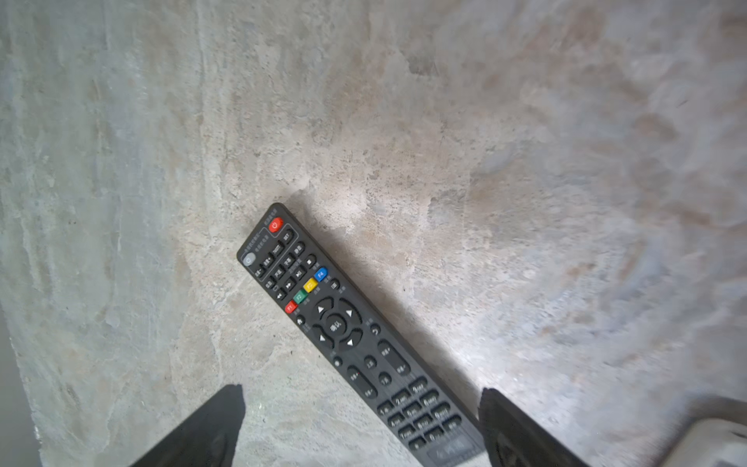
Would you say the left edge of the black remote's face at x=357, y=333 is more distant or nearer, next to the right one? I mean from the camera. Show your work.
Normal (right, down, forward): x=-0.20, y=0.11, z=-0.97
Result: more distant
